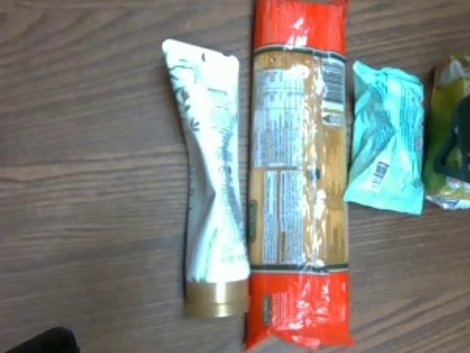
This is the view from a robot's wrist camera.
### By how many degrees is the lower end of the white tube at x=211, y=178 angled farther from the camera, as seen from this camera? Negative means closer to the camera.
-10

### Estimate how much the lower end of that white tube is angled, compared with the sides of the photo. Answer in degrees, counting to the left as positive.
-3

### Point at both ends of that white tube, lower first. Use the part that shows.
x=219, y=316 and x=203, y=39

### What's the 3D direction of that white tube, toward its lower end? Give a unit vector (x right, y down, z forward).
(0.06, 0.98, -0.16)

